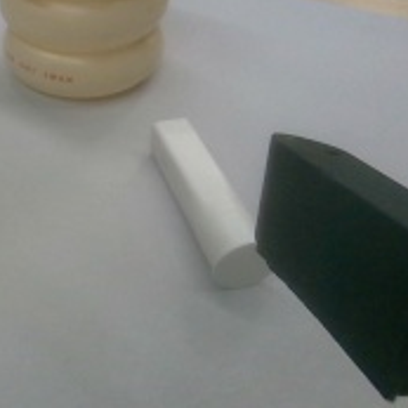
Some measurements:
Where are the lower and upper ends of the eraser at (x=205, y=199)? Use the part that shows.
(x=249, y=286) and (x=165, y=119)

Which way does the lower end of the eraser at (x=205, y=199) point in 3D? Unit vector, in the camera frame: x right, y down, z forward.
[0.32, 0.69, -0.65]

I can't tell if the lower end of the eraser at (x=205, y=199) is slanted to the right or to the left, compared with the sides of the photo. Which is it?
Right

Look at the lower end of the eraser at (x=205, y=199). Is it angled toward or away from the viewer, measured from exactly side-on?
Toward

